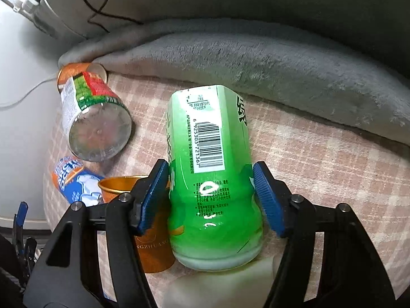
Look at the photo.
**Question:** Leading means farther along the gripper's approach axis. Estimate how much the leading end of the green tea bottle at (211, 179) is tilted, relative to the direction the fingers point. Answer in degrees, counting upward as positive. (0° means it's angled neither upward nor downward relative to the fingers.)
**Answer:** 54

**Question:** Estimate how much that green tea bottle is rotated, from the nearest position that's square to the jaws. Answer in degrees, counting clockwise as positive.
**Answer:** -6

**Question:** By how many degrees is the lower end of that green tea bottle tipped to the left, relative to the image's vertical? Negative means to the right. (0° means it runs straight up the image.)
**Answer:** -5

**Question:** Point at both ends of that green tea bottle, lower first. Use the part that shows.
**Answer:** (218, 270) and (203, 86)

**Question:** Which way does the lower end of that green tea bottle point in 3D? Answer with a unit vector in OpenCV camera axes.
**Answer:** (0.07, 0.98, -0.18)

